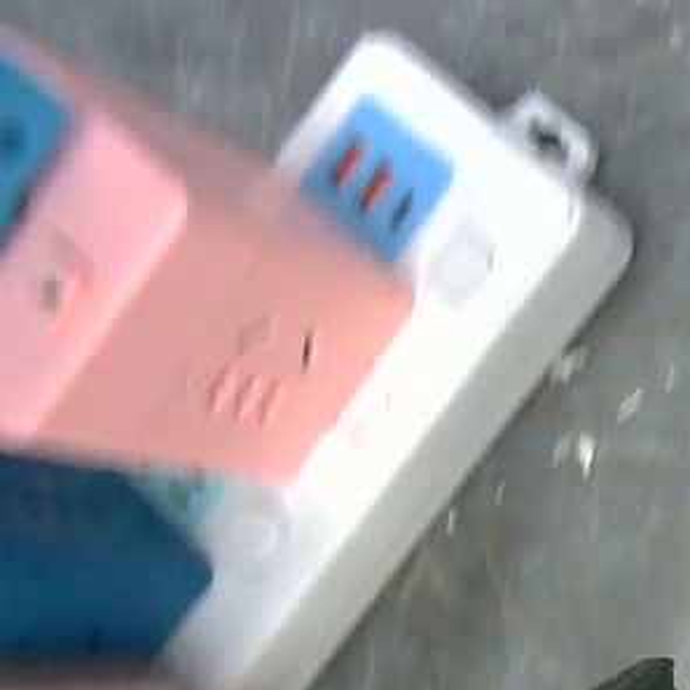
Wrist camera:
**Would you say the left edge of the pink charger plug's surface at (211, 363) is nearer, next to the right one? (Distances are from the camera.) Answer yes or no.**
yes

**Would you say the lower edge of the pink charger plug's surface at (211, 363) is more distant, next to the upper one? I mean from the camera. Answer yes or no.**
yes

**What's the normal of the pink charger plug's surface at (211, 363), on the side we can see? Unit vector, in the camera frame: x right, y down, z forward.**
(0.53, 0.55, -0.64)

